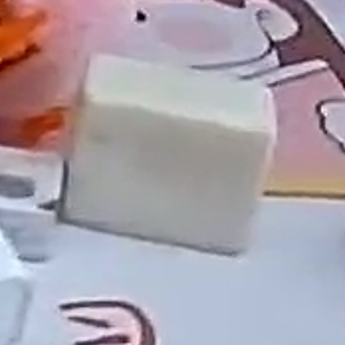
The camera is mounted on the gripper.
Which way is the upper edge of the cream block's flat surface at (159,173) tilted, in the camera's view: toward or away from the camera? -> Toward.
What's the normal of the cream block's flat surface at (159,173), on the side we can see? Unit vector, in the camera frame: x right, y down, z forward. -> [0.01, 0.44, -0.90]
